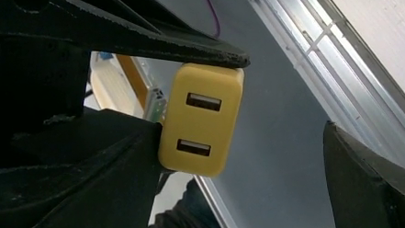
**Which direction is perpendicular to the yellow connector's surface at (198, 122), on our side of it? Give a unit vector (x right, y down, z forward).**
[-0.12, 0.26, -0.96]

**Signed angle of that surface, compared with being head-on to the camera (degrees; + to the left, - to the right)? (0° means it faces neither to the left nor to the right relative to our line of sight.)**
8

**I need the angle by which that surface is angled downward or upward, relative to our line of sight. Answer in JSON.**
{"direction": "down", "degrees": 16}

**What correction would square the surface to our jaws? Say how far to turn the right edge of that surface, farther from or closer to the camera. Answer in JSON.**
{"turn": "closer", "degrees": 2}

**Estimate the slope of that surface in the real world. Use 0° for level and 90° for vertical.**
54 degrees

